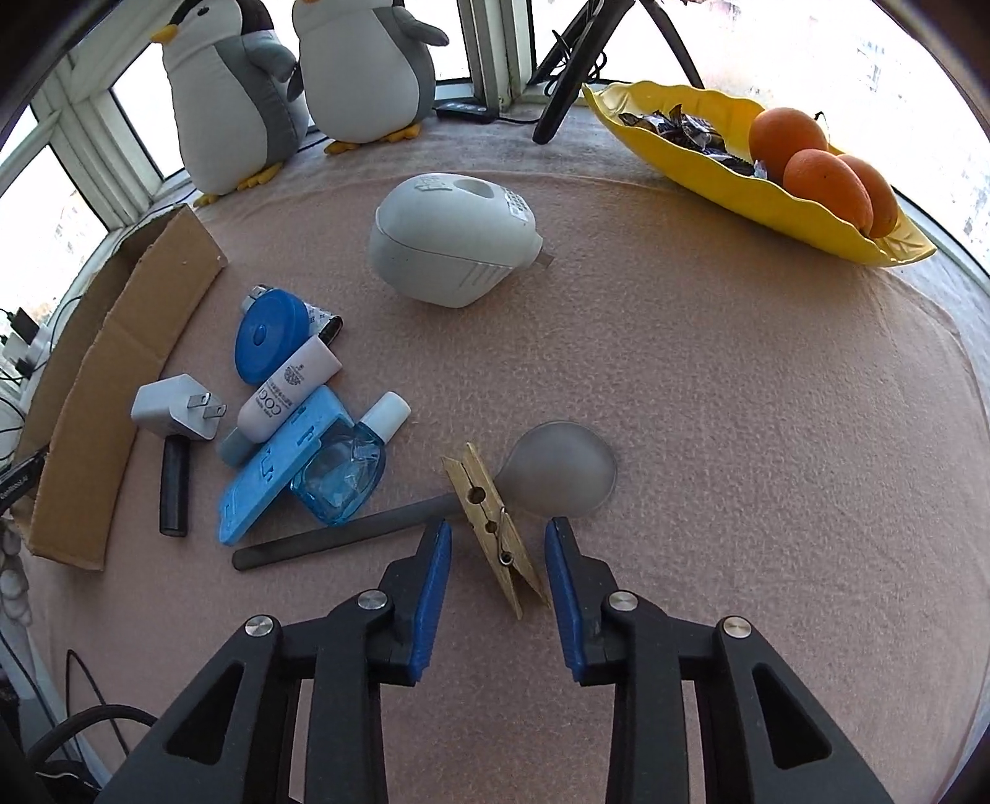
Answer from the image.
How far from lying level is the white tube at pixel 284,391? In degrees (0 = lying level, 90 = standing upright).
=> 2°.
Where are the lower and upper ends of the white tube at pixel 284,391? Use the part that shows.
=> 243,437 and 328,347
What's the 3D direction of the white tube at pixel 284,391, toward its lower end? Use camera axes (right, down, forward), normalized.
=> (-0.68, 0.69, -0.23)
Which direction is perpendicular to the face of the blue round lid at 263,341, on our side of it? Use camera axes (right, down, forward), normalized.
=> (-0.24, -0.12, -0.96)
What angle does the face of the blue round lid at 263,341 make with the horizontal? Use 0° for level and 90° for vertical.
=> 22°.
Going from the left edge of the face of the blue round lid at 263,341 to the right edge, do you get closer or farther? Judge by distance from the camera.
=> Closer.
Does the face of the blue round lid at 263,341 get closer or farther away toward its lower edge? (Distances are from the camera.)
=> Closer.
